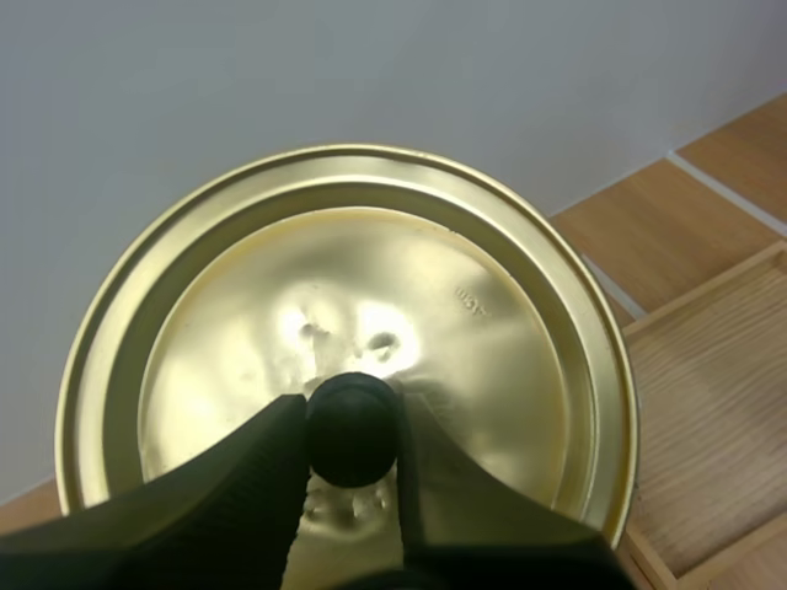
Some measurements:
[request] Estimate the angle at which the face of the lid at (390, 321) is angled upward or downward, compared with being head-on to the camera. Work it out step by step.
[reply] Normal (right, down, forward): (-0.01, -0.16, -0.99)
Result: upward by 6°
